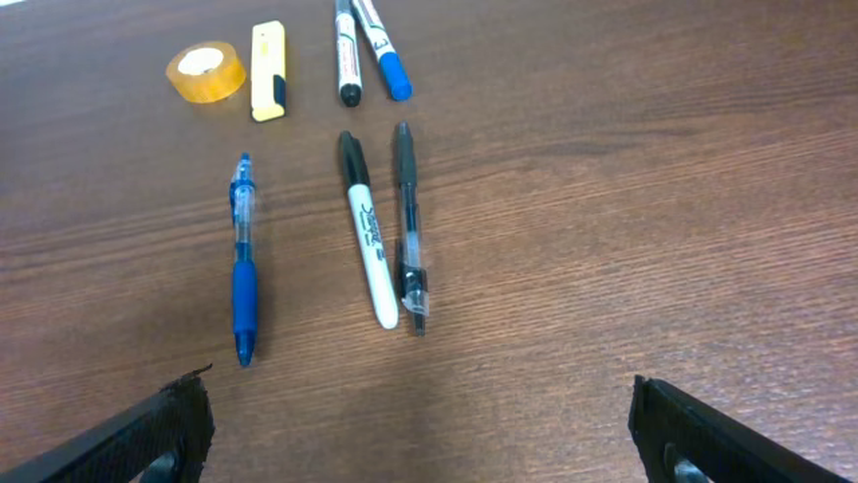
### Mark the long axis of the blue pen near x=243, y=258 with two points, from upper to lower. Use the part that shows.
x=242, y=153 and x=245, y=365

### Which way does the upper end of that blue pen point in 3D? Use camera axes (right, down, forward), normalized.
x=-0.27, y=-0.75, z=0.60

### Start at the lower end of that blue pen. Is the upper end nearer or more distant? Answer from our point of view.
more distant

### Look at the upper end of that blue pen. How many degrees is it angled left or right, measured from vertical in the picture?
1° left

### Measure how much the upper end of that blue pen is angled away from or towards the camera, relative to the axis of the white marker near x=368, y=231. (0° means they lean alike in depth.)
4° away

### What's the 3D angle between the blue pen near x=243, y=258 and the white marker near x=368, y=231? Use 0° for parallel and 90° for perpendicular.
4°

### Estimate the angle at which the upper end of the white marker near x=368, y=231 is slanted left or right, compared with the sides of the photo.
13° left

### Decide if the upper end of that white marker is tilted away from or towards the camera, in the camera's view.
away

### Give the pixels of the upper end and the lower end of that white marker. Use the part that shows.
x=346, y=131 and x=390, y=328

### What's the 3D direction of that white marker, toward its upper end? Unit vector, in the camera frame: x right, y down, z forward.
x=-0.25, y=-0.80, z=0.54

